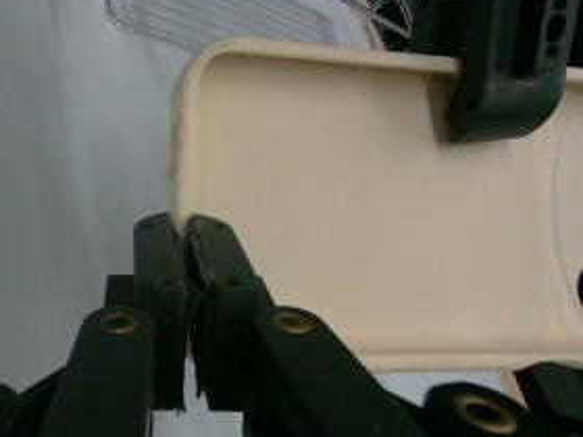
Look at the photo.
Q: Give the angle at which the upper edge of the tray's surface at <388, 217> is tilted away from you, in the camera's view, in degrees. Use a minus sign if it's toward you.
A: -2
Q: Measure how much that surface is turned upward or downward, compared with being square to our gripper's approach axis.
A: 16 degrees up.
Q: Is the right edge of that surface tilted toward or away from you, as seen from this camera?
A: Away.
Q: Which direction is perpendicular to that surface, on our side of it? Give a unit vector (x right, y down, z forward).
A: x=0.46, y=0.02, z=-0.89
